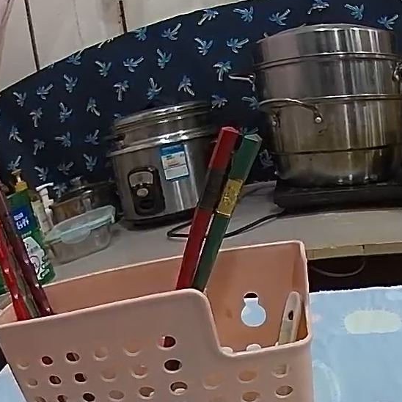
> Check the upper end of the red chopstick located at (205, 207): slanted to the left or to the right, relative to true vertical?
Right.
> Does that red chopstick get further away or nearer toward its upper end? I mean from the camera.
Nearer.
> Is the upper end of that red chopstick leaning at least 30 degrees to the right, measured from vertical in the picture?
No.
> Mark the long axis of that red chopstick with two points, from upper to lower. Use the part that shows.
(231, 127) and (182, 290)
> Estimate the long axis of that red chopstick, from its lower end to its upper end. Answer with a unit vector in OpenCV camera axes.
(0.25, -0.94, -0.24)
